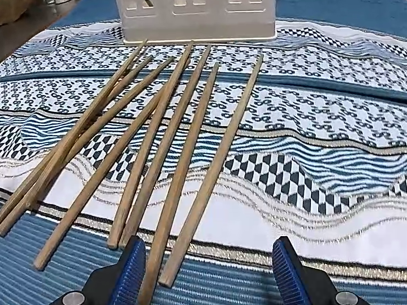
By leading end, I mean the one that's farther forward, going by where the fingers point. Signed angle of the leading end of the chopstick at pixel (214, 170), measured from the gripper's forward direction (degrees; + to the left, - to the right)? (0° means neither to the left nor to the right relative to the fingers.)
-23
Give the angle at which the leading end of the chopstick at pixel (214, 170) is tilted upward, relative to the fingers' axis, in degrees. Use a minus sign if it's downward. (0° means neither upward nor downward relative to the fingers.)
35
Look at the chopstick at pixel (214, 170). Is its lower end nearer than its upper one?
Yes
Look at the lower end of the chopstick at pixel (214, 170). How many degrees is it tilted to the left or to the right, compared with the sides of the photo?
23° left
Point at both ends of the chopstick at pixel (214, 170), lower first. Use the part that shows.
(164, 285) and (263, 54)
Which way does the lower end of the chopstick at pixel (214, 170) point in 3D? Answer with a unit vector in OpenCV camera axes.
(-0.33, 0.69, -0.65)
